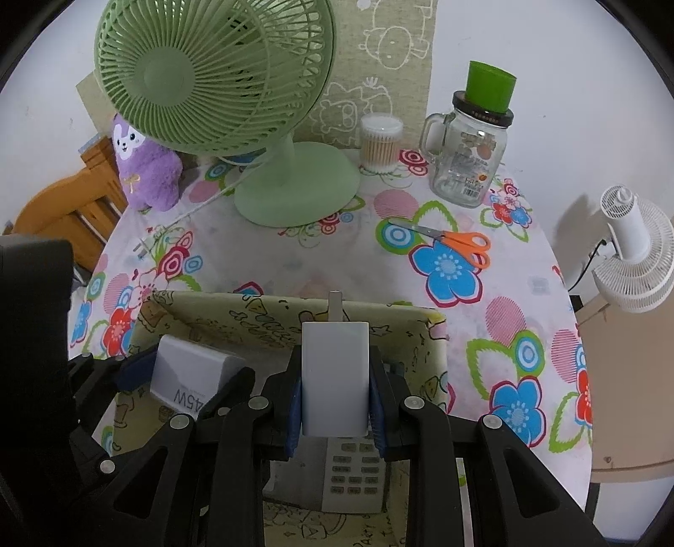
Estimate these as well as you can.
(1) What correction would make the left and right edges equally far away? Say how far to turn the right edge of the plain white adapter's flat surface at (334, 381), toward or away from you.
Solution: Turn it 4 degrees away from me.
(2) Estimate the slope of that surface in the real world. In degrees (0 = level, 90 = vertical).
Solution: 14 degrees.
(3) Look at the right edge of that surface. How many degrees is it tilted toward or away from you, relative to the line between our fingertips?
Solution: 4 degrees toward me.
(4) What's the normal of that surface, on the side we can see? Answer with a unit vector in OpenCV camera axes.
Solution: x=-0.06, y=-0.31, z=-0.95
